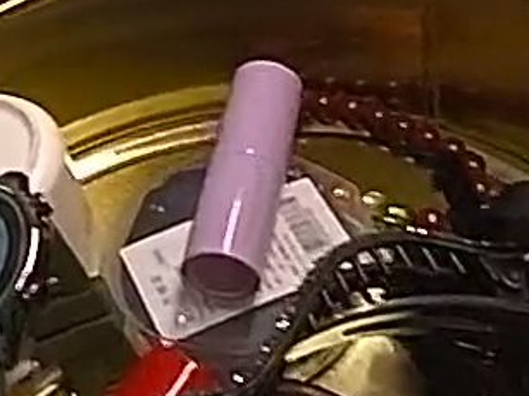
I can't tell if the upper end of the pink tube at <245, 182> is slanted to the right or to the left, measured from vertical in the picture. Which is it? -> right
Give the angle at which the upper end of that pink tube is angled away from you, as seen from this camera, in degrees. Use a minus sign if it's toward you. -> 39
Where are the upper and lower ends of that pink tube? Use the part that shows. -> <275, 62> and <215, 302>
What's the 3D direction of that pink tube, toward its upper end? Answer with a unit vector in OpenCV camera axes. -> x=0.18, y=-0.77, z=0.61
